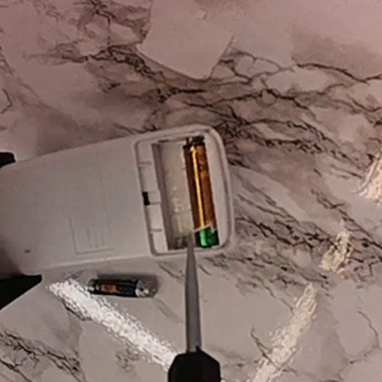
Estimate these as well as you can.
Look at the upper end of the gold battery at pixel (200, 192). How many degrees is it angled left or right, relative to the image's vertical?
8° left
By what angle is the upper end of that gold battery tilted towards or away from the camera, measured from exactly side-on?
2° towards
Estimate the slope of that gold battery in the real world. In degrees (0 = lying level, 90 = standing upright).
8°
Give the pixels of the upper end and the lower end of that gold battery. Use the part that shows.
(192, 137) and (208, 247)
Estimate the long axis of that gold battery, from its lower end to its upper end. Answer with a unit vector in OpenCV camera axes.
(-0.14, -0.99, -0.04)
